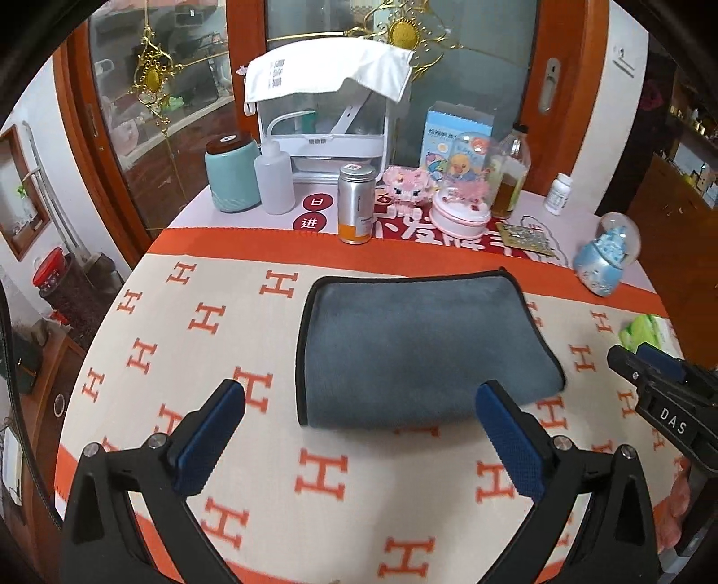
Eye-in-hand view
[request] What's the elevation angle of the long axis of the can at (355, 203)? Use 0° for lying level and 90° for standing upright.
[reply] 82°
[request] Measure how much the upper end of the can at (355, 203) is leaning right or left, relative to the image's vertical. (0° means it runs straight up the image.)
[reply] Right by 2°
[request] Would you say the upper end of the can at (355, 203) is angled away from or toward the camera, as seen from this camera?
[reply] Toward the camera
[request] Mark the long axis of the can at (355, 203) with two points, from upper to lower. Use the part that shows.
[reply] (357, 163) and (354, 244)
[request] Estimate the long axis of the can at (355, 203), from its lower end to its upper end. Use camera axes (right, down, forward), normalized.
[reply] (0.04, -0.74, -0.67)
